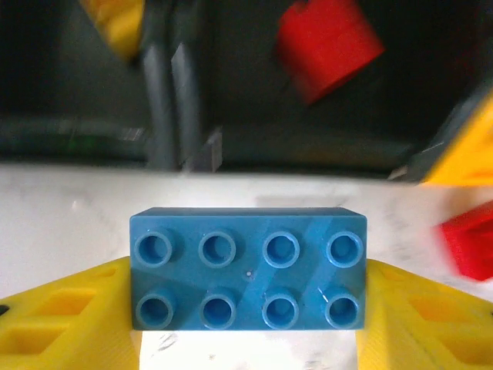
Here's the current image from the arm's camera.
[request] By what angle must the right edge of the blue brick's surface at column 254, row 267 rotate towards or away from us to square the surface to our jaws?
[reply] turn it towards us by 1 degree
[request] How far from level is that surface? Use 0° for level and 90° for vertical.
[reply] 4 degrees
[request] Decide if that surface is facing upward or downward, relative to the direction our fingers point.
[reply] up
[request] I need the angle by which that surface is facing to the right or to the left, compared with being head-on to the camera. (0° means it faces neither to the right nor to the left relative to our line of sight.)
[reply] right by 2 degrees
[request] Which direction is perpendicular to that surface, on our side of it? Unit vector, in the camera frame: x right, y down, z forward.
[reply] [0.00, 0.03, -1.00]
